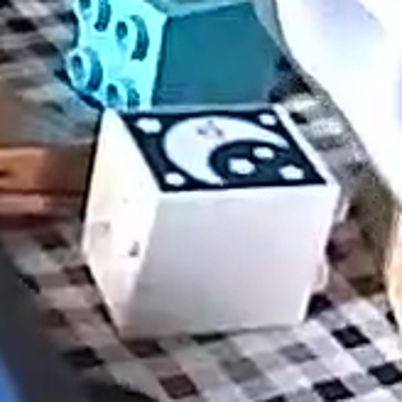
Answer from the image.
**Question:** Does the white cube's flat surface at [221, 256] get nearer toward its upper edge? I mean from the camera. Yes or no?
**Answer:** yes

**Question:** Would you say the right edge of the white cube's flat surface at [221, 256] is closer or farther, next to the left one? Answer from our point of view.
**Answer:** farther

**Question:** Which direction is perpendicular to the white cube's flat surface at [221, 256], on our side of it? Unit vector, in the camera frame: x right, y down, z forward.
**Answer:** [0.35, 0.51, -0.79]

